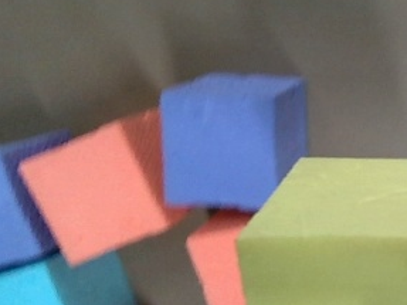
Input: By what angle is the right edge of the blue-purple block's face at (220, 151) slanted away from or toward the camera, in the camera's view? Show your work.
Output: Normal (right, down, forward): x=-0.42, y=0.24, z=-0.88
Result: Toward the camera by 24 degrees
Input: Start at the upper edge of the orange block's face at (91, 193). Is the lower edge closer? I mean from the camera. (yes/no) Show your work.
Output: Normal (right, down, forward): x=-0.41, y=0.27, z=-0.87
Result: No
